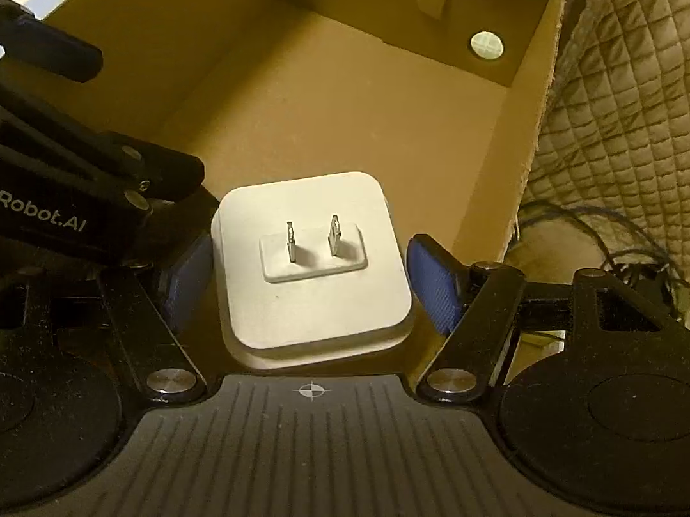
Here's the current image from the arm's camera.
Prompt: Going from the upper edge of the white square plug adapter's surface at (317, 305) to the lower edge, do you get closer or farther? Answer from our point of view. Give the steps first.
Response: Normal (right, down, forward): x=0.08, y=-0.39, z=-0.92
Result: Closer.

